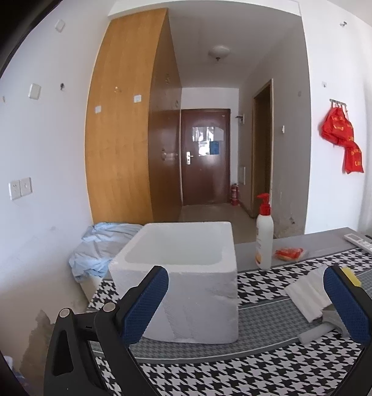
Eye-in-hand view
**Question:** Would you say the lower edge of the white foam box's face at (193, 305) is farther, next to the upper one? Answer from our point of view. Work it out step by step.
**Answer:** Normal (right, down, forward): [-0.18, 0.22, -0.96]
Result: Yes.

